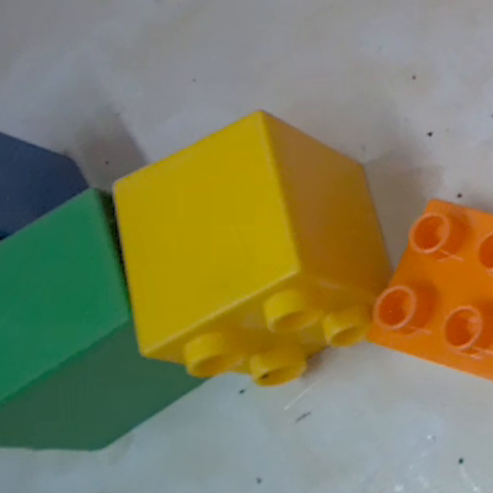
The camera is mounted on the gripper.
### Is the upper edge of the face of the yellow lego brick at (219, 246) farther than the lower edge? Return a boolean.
True

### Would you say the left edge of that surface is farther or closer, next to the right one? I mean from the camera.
Farther

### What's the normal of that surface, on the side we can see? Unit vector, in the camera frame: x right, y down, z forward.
x=-0.64, y=-0.28, z=-0.71

